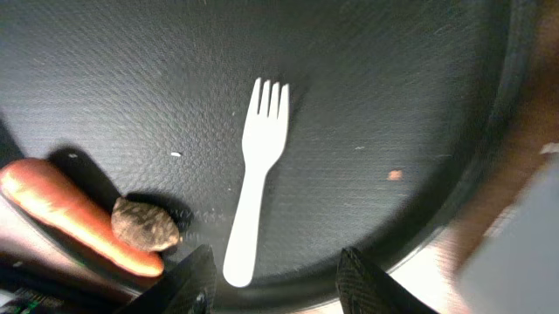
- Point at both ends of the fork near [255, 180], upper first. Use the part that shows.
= [275, 81] and [233, 286]
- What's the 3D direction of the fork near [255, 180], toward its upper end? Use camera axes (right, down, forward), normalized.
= x=0.21, y=-0.90, z=-0.38
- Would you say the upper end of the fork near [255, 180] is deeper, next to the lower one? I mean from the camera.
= no
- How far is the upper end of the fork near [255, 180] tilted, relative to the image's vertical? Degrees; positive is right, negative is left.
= 12
